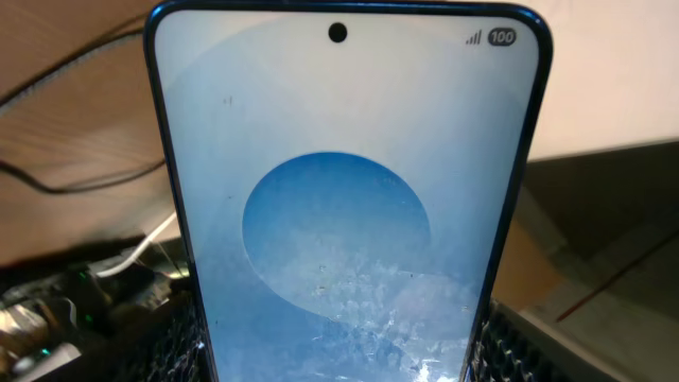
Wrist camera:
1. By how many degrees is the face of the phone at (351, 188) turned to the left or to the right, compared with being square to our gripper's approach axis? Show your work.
Normal (right, down, forward): x=-0.05, y=0.40, z=-0.91
Fingers: x=0.01, y=-0.44, z=0.90
Result: to the left by 2°
